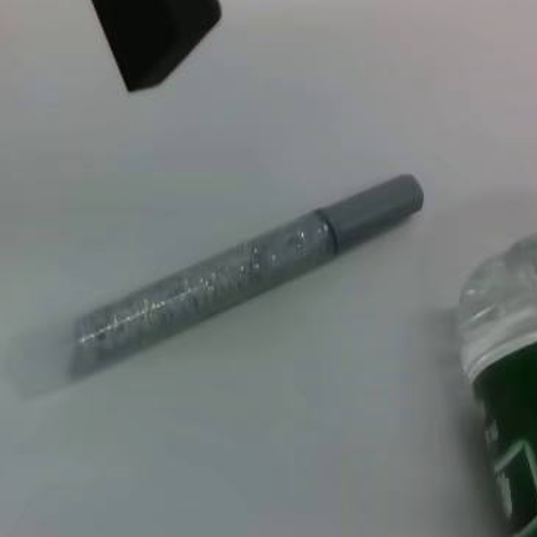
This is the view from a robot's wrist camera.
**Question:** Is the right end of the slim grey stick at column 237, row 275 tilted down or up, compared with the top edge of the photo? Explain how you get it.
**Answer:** Ends: right column 420, row 188; left column 65, row 356
Result: Up.

